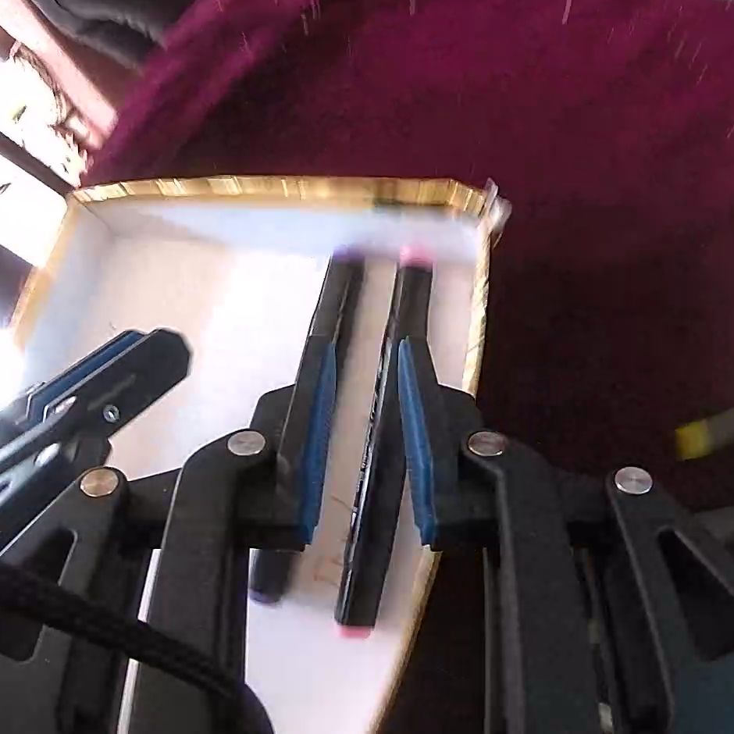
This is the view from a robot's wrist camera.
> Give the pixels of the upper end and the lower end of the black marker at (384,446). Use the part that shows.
(408,250) and (354,637)
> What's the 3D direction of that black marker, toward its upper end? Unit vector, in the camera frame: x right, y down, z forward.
x=0.14, y=-0.97, z=0.21
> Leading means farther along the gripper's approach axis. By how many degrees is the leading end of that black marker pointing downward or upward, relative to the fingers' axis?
up by 47 deg
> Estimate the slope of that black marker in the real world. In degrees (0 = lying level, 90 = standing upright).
0 deg
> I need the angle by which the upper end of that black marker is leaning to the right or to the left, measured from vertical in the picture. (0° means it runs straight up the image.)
right by 8 deg
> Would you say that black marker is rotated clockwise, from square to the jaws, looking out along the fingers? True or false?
true
